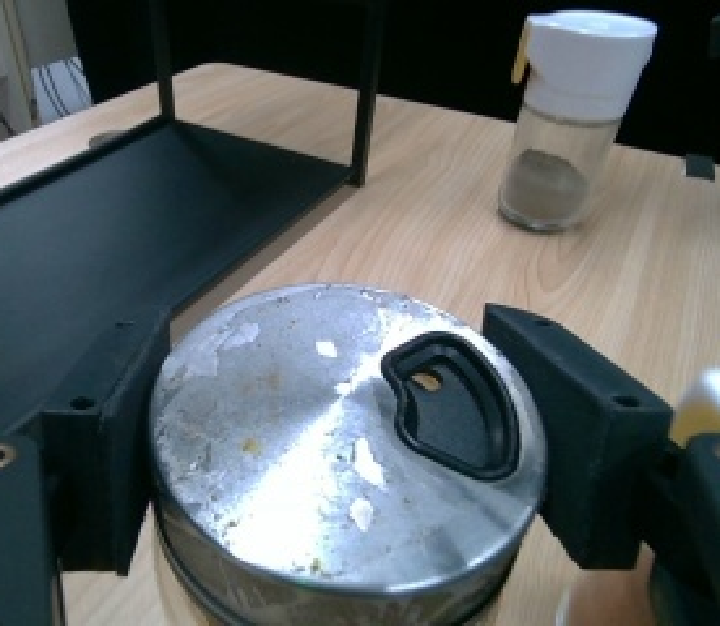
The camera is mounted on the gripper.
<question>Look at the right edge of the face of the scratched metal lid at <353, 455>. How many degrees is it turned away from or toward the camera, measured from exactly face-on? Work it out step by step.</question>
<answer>Normal (right, down, forward): [0.09, -0.75, -0.65]
Result: Away by 6 degrees</answer>
